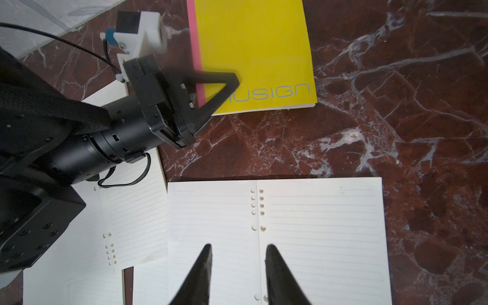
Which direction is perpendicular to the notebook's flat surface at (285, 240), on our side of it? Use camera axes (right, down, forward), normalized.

x=-0.27, y=-0.06, z=-0.96

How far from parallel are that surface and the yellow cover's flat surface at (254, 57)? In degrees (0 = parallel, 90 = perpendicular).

19°

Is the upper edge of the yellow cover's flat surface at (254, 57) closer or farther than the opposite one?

farther

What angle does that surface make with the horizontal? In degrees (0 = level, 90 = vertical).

19°

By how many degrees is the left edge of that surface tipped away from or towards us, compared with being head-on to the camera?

8° towards us

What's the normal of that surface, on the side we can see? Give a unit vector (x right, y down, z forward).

x=0.06, y=-0.08, z=-0.99

